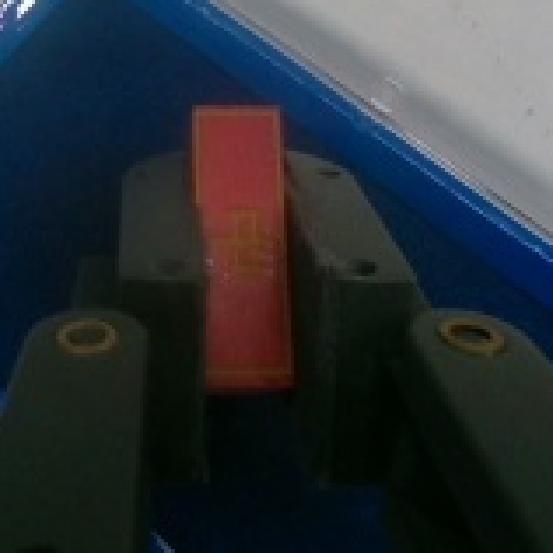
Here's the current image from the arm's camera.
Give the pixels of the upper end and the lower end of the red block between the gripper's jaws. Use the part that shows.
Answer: (227, 104) and (257, 391)
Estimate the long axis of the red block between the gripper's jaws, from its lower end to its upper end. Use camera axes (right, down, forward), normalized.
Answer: (-0.11, -0.97, 0.21)
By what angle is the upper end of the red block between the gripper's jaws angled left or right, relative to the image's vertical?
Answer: Left by 6°
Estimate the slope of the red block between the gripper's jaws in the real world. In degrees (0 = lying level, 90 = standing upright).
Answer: 3°
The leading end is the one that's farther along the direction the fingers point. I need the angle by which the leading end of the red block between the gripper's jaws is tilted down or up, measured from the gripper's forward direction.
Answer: Up by 52°
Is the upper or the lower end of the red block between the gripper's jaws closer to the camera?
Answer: Lower
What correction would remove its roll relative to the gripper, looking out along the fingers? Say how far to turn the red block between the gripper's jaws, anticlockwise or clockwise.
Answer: Turn it clockwise by 5°
